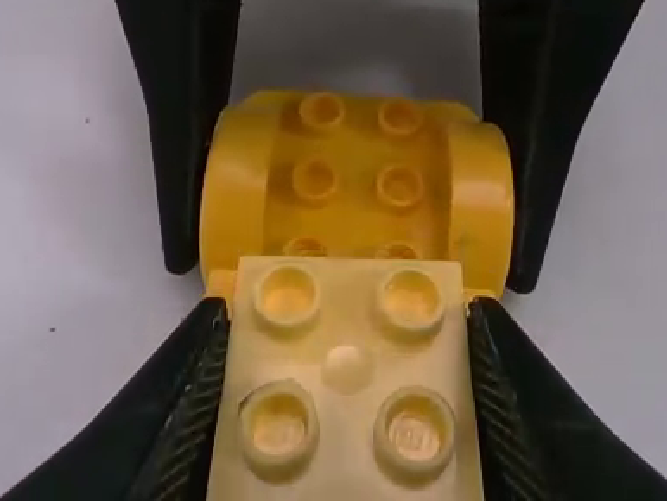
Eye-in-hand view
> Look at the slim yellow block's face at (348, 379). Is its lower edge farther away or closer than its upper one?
Closer
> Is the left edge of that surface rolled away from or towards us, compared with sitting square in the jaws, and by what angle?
3 deg towards us
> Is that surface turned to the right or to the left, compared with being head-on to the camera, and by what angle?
3 deg to the right
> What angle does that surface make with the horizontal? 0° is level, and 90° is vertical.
2 deg
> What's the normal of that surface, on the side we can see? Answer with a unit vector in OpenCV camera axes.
(0.03, -0.37, -0.93)
